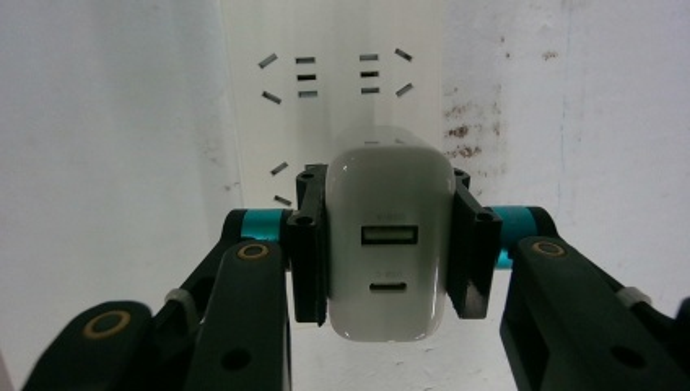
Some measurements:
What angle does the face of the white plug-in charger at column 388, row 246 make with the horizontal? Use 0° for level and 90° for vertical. 7 degrees
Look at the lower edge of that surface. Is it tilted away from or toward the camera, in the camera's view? Away
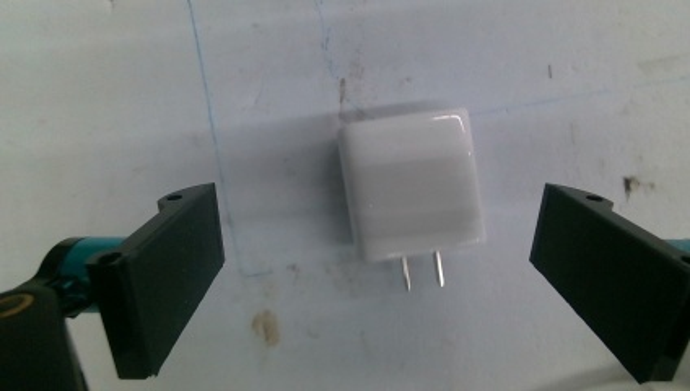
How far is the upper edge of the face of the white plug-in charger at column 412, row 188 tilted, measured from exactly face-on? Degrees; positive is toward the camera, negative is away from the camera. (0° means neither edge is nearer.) 2
